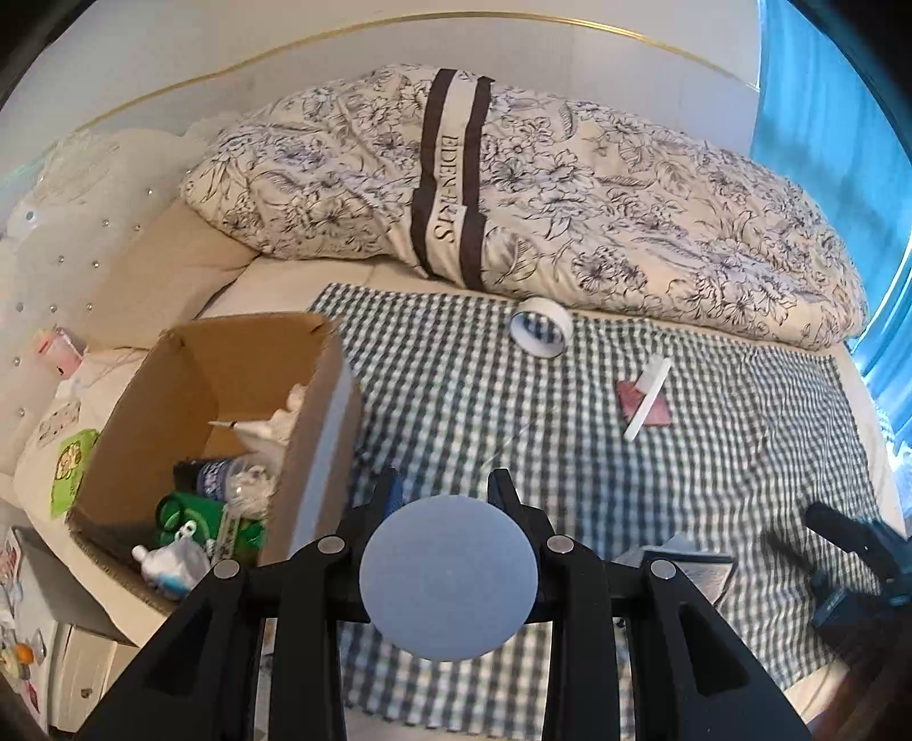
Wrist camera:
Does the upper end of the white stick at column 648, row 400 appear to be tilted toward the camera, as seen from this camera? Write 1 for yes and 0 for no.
0
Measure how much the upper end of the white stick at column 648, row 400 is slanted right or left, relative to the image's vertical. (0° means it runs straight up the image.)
27° right
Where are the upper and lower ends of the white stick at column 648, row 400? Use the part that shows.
column 669, row 358 and column 626, row 440
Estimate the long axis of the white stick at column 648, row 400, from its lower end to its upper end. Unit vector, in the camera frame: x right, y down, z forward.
x=0.67, y=-0.56, z=0.49
